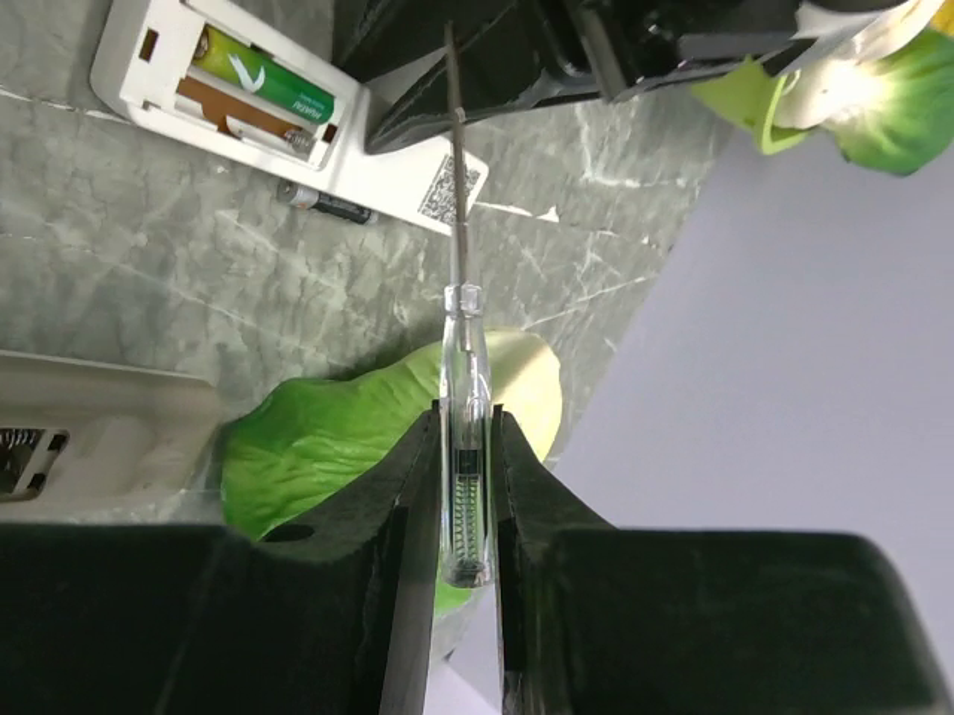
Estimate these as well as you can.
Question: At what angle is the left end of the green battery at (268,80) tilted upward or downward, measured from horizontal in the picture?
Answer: 26° up

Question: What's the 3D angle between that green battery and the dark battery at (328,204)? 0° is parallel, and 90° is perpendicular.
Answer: 1°

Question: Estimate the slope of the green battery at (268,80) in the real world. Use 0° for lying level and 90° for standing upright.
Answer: 1°

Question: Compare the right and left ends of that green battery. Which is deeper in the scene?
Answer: right

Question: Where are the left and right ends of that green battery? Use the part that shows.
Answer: (197,46) and (333,112)

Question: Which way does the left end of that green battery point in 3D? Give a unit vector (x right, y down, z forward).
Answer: (-0.51, 0.00, -0.86)

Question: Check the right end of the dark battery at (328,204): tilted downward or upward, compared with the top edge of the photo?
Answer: down

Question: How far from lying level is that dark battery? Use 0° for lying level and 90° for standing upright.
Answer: 1°

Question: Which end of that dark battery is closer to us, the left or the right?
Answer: left

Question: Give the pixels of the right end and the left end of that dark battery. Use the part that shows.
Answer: (376,219) and (277,189)

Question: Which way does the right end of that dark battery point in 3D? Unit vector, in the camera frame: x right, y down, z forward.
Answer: (0.52, 0.01, 0.85)

